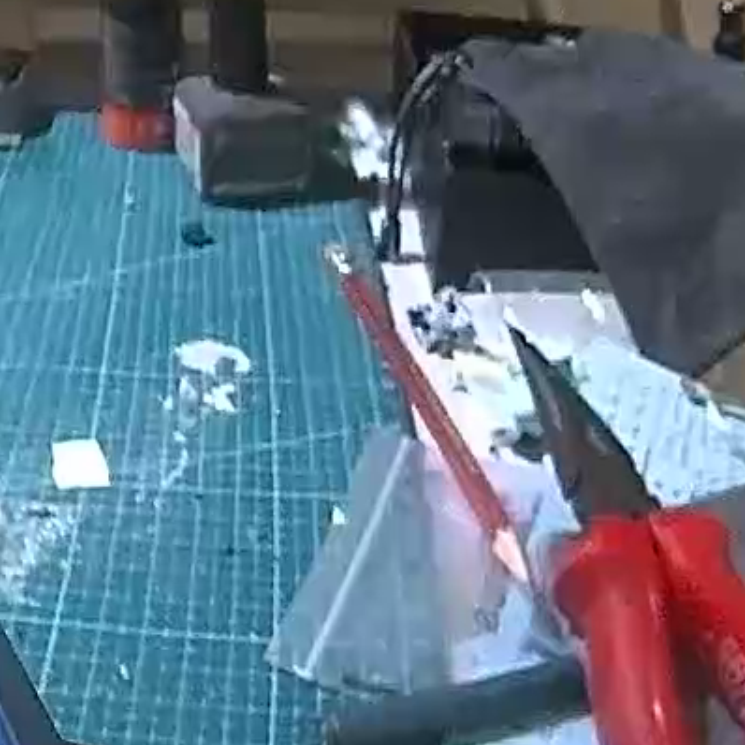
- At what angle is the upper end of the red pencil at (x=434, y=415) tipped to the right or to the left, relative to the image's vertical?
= 30 degrees left.
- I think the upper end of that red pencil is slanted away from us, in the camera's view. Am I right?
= Yes.
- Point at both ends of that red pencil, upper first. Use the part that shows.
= (x=329, y=246) and (x=528, y=589)
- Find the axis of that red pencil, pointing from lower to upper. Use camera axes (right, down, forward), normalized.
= (-0.32, -0.52, 0.79)
